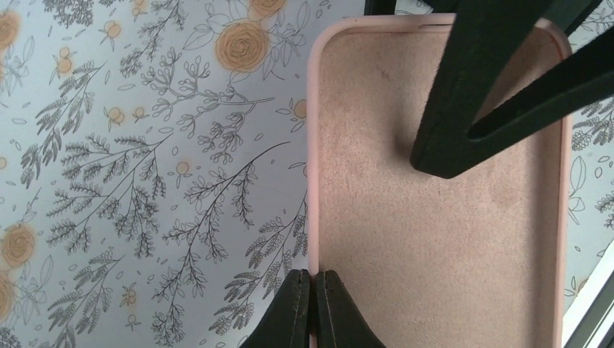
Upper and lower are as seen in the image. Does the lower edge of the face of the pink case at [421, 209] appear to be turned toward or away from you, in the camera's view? Away from me
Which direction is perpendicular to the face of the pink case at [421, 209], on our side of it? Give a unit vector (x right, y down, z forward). x=0.04, y=0.10, z=-0.99
